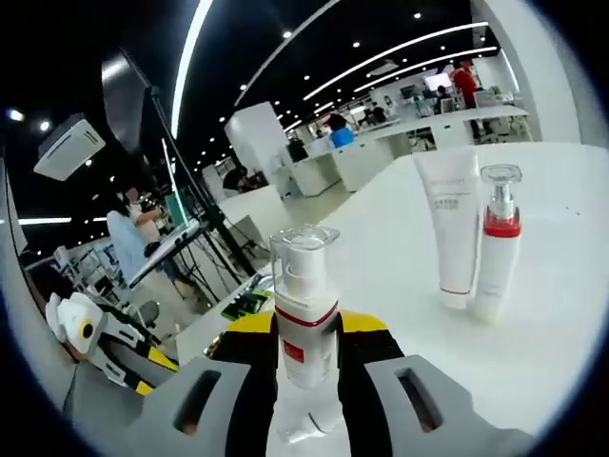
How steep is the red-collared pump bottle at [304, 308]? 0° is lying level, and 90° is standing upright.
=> 69 deg
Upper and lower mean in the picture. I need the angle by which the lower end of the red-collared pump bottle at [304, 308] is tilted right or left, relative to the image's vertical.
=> 6 deg right
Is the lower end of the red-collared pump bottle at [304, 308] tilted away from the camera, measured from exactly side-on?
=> Yes
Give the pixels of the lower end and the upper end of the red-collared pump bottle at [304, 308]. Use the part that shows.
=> [313, 388] and [295, 226]
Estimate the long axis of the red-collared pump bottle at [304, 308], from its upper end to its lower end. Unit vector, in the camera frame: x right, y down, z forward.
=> x=0.08, y=0.95, z=0.29
